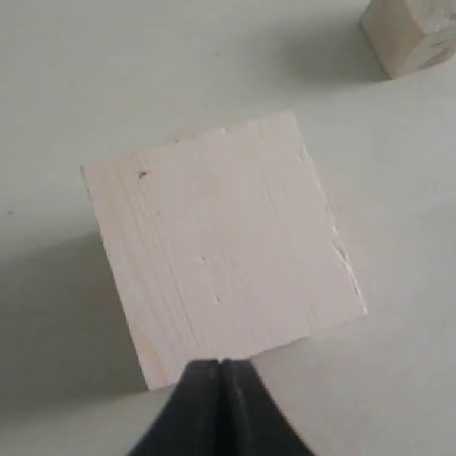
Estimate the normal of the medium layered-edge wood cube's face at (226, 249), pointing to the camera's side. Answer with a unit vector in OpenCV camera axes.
[0.12, -0.29, -0.95]

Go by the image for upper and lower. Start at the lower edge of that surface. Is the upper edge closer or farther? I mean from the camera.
Farther.

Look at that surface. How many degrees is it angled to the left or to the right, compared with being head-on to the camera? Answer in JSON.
{"direction": "right", "degrees": 7}

